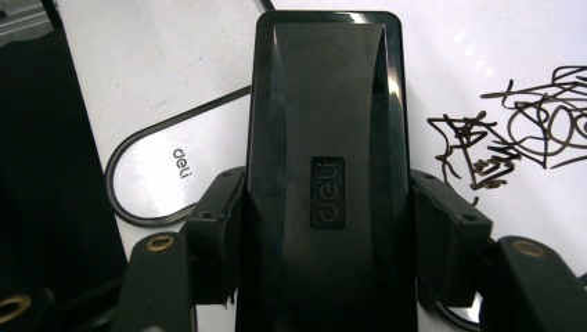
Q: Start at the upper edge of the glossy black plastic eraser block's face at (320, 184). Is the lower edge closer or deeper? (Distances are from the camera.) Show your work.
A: Normal (right, down, forward): x=-0.04, y=-0.26, z=-0.97
Result: Closer
